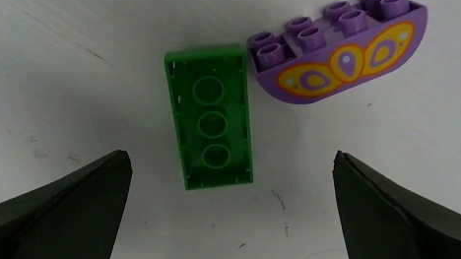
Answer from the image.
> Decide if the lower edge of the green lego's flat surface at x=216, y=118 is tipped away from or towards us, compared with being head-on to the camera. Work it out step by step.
Normal (right, down, forward): [0.06, 0.49, -0.87]
Result: Away from us
